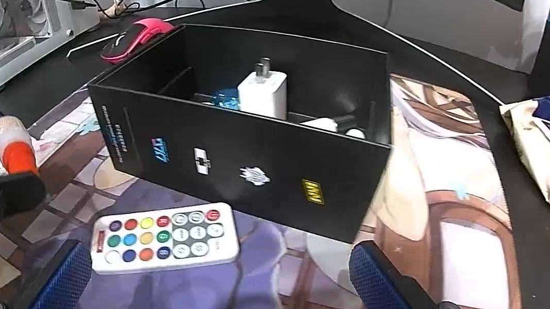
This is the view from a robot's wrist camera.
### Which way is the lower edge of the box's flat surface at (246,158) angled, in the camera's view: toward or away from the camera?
Away.

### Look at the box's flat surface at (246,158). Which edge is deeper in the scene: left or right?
Left.

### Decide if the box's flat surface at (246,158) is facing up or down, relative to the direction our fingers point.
Down.

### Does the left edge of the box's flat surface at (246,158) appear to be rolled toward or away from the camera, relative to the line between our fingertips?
Away.

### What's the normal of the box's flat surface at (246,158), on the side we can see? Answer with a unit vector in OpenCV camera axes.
[-0.30, 0.60, -0.74]

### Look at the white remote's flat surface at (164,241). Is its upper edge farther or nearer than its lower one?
Farther.

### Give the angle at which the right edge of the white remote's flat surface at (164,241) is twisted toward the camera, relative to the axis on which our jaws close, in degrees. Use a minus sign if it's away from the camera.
4

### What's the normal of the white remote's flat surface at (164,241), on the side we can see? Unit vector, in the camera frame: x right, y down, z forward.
[0.05, -0.75, -0.66]

